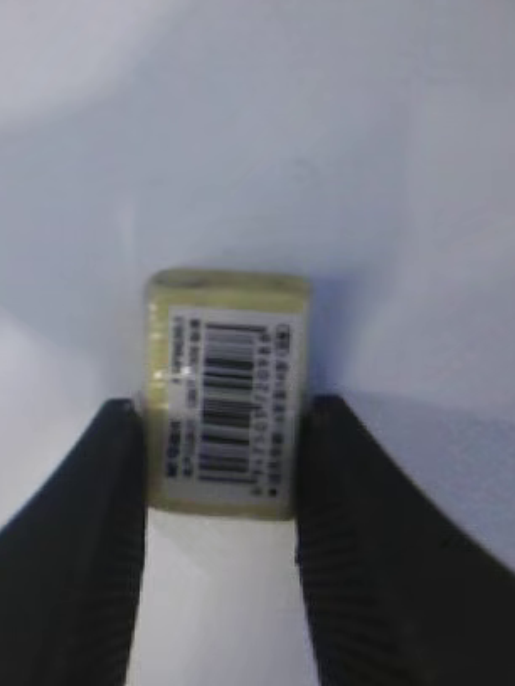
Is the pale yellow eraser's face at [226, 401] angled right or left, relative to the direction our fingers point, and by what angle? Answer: 10° left.
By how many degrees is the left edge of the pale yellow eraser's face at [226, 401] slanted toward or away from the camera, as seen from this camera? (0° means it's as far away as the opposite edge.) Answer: 8° away.
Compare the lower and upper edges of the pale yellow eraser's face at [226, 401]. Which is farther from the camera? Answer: Lower.
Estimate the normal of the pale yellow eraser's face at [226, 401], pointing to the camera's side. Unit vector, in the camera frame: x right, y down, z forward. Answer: (-0.10, 0.29, -0.95)
